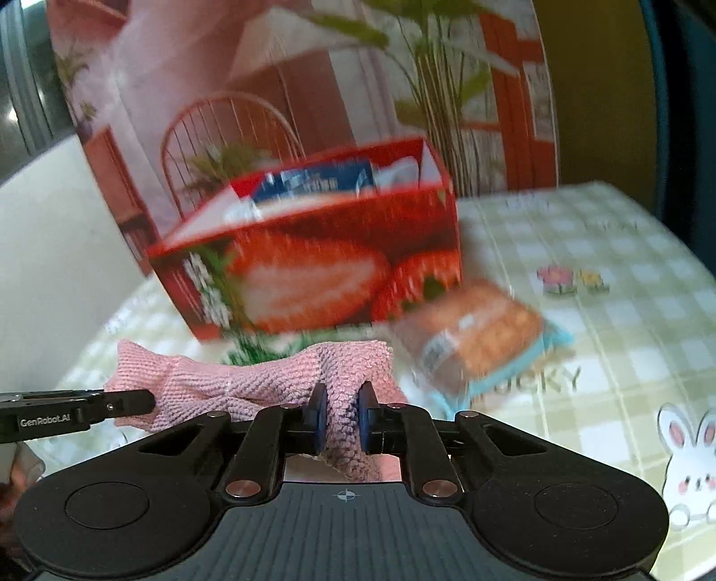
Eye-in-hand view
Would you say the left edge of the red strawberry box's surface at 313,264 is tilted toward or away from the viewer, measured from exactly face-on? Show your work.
Normal (right, down, forward): (-0.11, 0.59, -0.80)
Result: away from the viewer
